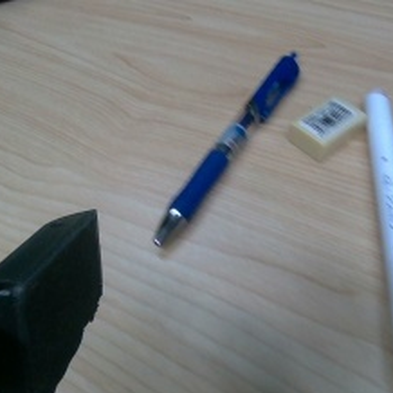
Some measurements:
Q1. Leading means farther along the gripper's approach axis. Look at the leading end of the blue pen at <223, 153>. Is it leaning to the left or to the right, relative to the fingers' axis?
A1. Right.

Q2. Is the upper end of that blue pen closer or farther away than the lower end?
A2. Farther away.

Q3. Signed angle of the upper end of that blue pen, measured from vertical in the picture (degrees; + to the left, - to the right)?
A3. -37

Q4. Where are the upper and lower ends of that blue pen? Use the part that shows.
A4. <298, 55> and <155, 244>

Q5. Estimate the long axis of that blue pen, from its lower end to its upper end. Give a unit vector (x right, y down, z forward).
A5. x=0.52, y=-0.70, z=0.49

